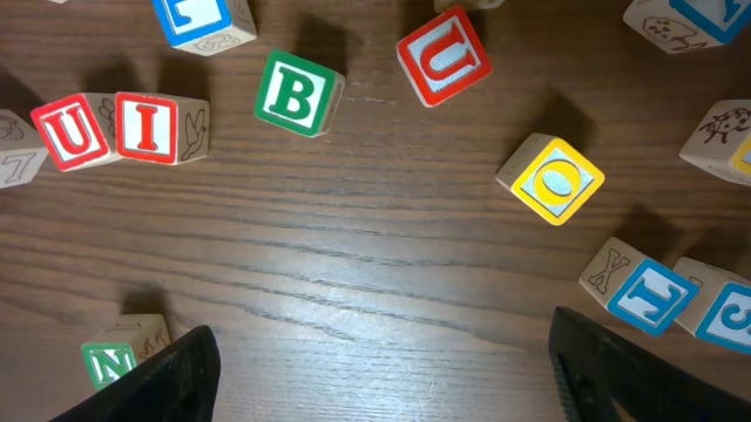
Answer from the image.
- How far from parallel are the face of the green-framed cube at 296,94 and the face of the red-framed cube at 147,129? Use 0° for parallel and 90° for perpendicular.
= 0°
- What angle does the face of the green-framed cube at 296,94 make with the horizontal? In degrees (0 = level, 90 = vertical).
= 0°
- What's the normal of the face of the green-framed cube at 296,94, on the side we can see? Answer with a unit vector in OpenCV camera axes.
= [-0.07, 0.27, -0.96]
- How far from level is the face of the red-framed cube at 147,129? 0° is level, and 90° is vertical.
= 0°
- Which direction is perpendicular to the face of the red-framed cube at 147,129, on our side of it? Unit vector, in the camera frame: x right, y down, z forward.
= [-0.07, 0.27, -0.96]
